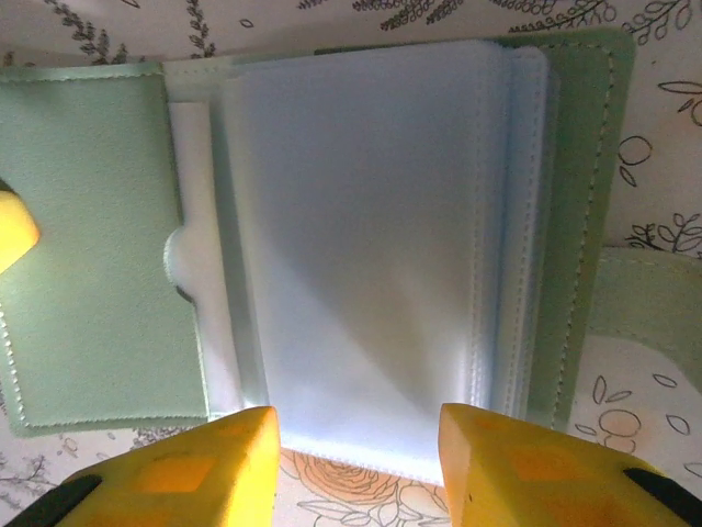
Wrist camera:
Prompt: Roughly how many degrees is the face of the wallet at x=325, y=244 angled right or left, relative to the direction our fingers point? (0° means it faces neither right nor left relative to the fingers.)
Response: Left by 17 degrees

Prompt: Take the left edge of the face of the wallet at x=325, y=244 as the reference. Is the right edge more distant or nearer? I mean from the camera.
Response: Nearer

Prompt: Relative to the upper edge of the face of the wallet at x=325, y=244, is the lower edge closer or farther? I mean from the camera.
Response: Farther

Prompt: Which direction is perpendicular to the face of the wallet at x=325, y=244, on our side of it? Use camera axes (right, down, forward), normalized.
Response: [-0.29, 0.33, -0.90]

